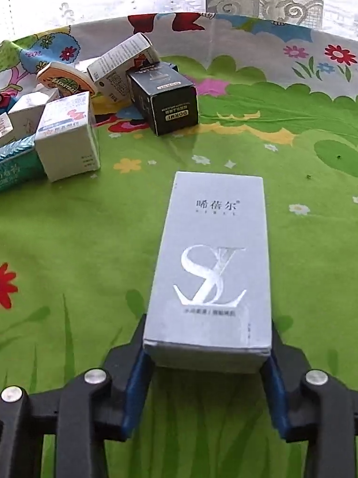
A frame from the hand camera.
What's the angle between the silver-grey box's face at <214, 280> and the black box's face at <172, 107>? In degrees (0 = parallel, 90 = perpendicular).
89 deg
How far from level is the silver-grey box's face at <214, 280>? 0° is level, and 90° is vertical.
2 deg
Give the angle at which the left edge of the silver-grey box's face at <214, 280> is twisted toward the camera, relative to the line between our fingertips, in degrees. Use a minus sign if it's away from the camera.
-2
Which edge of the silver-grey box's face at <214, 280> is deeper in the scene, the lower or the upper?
The upper edge
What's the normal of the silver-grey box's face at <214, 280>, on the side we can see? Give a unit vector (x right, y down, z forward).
x=-0.10, y=-0.65, z=-0.76
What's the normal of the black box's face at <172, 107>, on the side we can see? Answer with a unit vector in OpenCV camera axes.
x=0.37, y=0.67, z=-0.64
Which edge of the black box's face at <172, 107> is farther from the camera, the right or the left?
The right edge
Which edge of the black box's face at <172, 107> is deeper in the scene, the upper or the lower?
The lower edge
